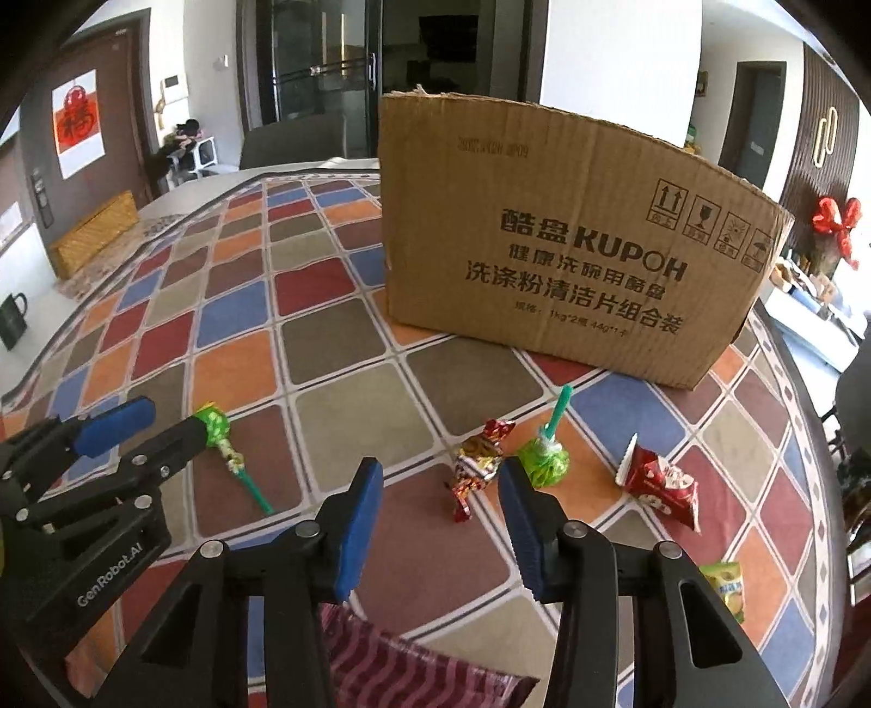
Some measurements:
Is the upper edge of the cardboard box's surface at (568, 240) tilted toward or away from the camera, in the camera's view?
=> toward
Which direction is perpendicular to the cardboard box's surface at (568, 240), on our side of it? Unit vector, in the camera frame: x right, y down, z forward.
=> (-0.28, 0.69, -0.67)
